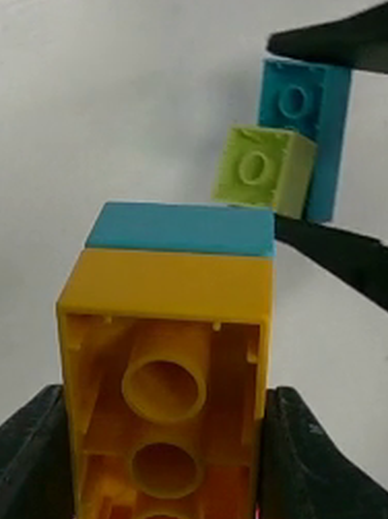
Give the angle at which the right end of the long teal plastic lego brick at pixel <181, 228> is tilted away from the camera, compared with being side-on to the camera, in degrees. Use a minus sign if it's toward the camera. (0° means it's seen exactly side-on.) -6
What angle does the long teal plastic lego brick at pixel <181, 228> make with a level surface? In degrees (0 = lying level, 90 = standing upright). 46 degrees
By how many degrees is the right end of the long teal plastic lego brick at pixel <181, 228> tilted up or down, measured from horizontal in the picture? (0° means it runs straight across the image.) Down by 2 degrees
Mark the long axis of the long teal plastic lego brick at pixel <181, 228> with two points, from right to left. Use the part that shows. <274, 232> and <88, 224>
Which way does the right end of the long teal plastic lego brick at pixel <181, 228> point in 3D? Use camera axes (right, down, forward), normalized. x=1.00, y=0.04, z=-0.08
